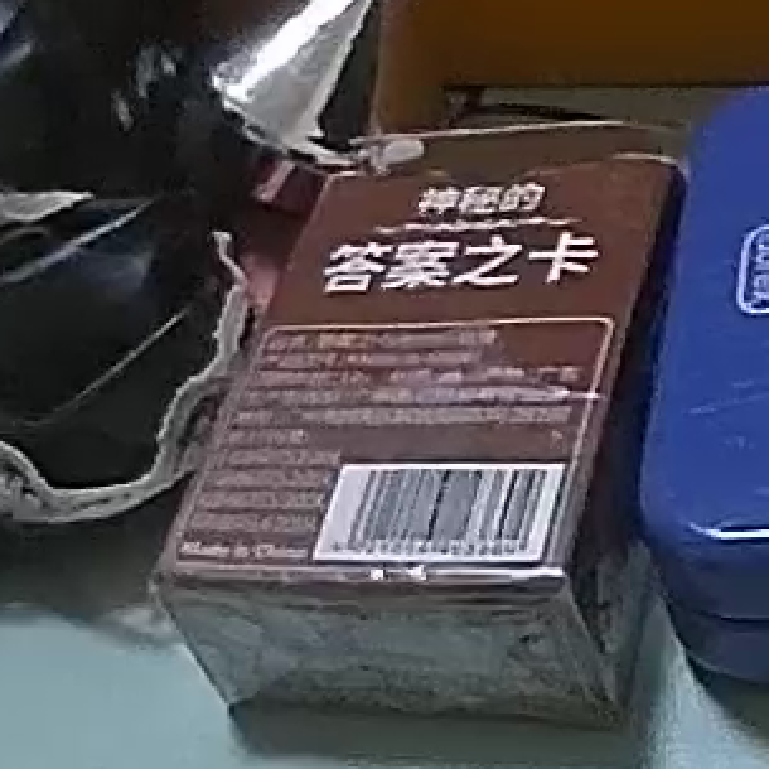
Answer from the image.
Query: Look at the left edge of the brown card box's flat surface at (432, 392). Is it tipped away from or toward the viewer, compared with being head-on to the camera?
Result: away
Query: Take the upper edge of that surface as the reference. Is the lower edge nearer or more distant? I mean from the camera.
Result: nearer
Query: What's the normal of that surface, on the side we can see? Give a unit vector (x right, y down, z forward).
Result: x=-0.32, y=-0.70, z=-0.65
